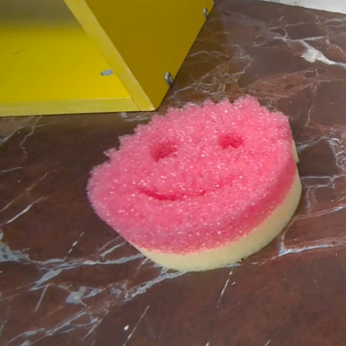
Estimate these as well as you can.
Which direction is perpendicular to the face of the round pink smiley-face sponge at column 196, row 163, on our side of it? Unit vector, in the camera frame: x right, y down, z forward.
[-0.43, -0.66, -0.62]
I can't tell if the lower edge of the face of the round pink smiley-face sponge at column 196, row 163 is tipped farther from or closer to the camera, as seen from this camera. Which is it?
closer
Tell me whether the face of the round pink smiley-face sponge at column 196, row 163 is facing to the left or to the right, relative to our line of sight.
left
